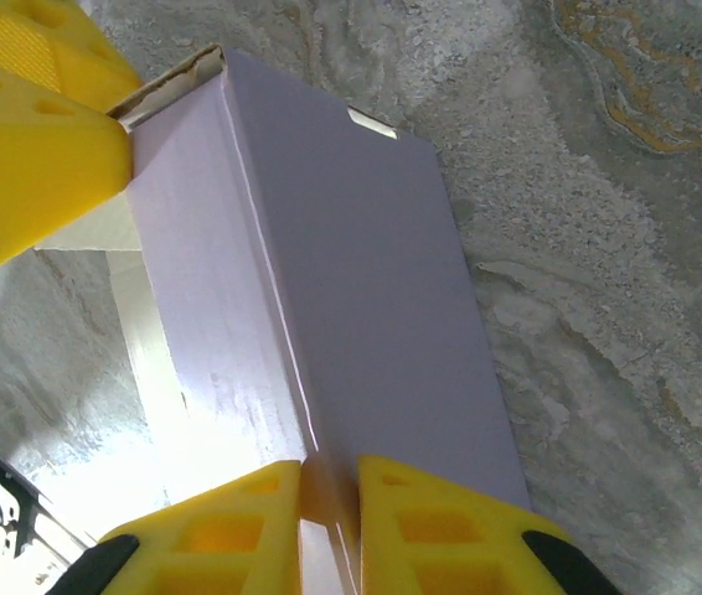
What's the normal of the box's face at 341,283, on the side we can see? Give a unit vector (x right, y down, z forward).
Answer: [0.85, -0.23, -0.47]
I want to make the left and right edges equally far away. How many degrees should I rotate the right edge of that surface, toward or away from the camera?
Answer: turn it 60 deg toward the camera
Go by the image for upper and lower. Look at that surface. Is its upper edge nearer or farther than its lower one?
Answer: farther
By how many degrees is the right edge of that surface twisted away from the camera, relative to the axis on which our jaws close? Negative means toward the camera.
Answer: 56
